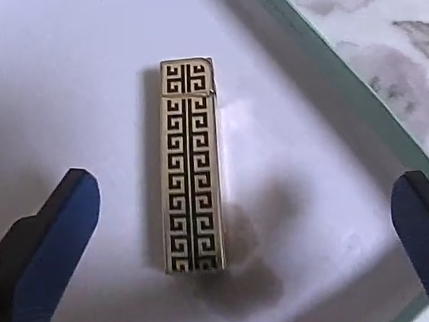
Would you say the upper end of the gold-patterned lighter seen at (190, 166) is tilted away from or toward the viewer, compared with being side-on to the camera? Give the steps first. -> Ends: upper (186, 59); lower (196, 272)
Axis, lower to upper (right, down, forward): (-0.06, -0.96, 0.28)
Result: Away.
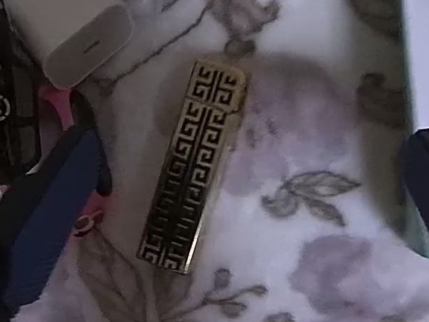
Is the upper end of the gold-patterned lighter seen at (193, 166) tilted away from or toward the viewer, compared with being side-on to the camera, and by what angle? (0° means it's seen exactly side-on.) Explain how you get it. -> Ends: upper (225, 64); lower (161, 268)
Axis, lower to upper (right, down, forward): (0.30, -0.95, -0.05)
Result: 5 deg toward.
